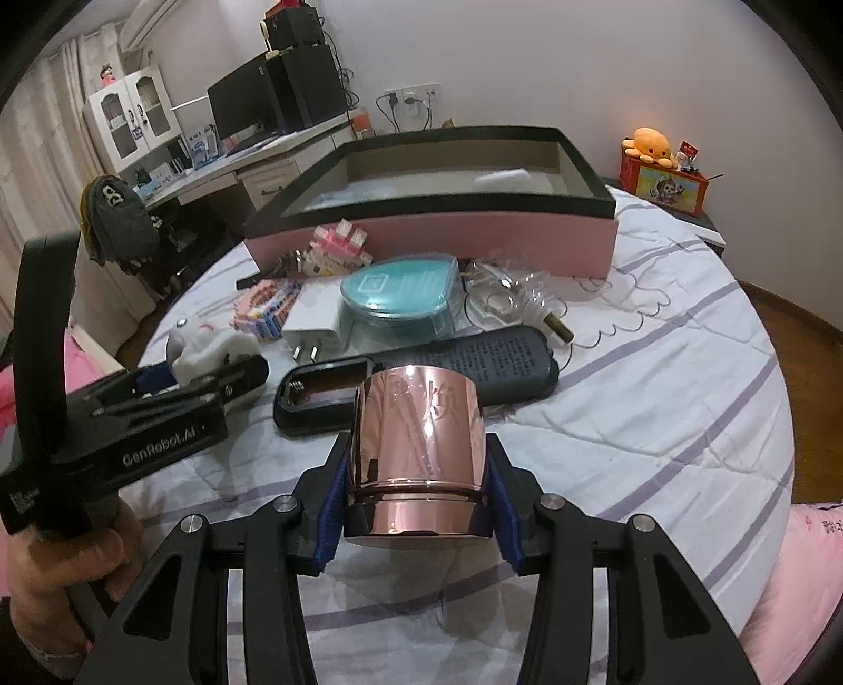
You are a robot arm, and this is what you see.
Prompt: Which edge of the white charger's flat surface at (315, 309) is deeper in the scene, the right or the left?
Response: the left edge

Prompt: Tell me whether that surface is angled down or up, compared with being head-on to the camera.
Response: up

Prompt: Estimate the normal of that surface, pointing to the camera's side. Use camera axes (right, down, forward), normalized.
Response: [-0.15, -0.60, -0.78]

